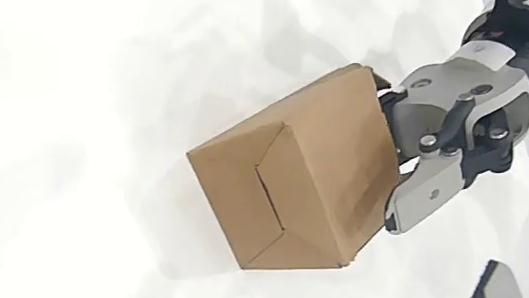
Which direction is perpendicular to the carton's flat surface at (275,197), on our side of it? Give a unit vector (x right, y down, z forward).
[-0.56, 0.37, -0.74]
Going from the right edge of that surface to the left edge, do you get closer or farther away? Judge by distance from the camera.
Farther away
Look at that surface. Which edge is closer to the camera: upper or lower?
The upper edge
